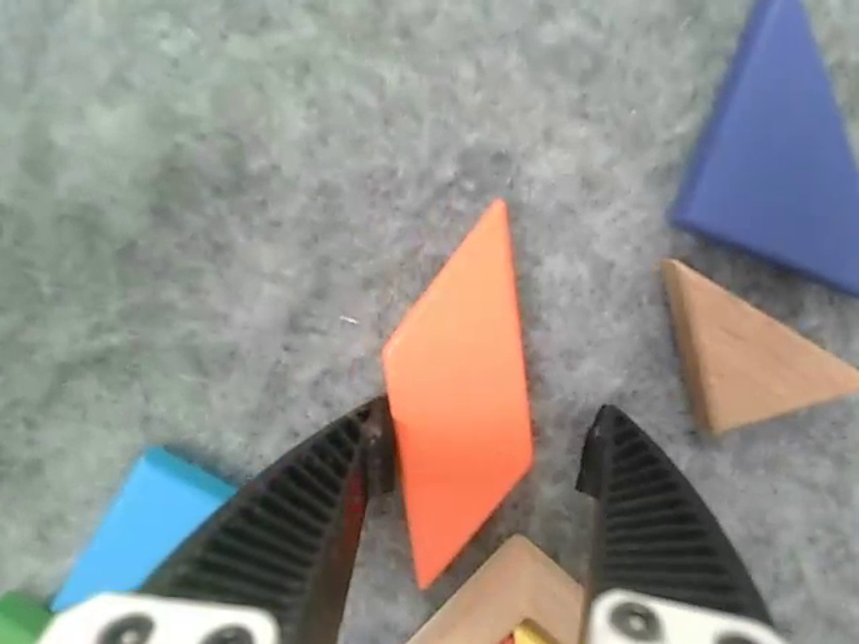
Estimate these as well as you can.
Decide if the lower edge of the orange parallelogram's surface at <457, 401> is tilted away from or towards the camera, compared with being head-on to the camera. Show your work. Normal (right, down, forward): x=0.05, y=0.12, z=-0.99
Result: Away from the camera.
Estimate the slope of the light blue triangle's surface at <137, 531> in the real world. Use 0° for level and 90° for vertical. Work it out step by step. Normal (right, down, forward): x=0.08, y=0.11, z=-0.99
Up: x=0.07, y=0.14, z=-0.99
Result: 2°.
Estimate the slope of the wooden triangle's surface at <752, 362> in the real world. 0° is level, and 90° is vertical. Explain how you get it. Normal (right, down, forward): x=0.02, y=0.13, z=-0.99
Up: x=0.07, y=0.14, z=-0.99
Result: 3°.
